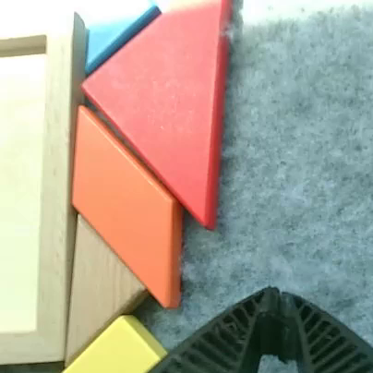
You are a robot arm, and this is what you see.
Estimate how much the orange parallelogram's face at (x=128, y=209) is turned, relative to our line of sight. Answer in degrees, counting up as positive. 12
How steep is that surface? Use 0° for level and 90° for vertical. 4°
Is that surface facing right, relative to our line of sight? no
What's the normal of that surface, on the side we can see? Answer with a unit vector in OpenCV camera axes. [-0.37, -0.23, -0.90]
